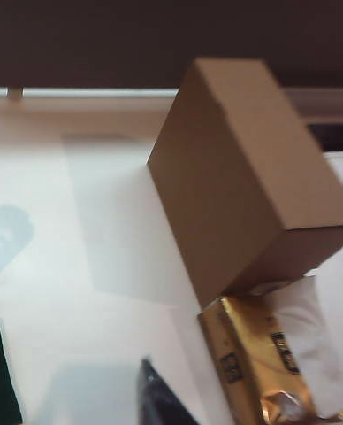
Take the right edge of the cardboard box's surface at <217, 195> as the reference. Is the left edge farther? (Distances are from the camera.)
yes
